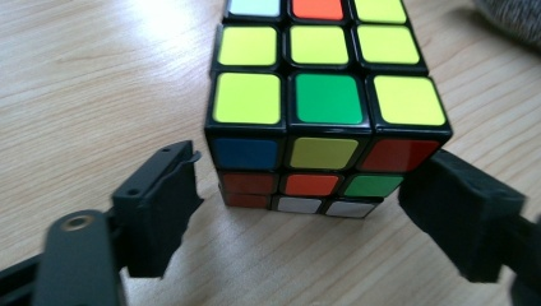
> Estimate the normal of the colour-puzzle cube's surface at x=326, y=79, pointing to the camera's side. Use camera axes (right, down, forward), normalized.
x=0.01, y=-0.45, z=-0.89
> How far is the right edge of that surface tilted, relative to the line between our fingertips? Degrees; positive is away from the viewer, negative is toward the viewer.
0
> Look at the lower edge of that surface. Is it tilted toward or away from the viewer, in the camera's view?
toward
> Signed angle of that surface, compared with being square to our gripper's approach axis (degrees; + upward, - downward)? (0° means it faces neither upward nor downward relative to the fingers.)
45
